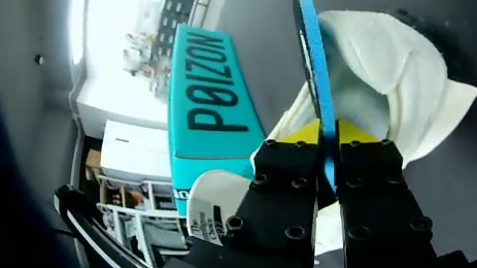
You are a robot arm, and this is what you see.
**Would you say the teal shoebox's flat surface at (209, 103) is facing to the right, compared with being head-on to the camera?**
yes

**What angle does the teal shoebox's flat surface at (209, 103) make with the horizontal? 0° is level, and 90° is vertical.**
88°

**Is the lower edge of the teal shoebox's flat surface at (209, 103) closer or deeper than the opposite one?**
closer

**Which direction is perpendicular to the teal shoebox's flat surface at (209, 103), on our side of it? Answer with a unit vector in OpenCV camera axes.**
[0.23, -0.61, -0.76]

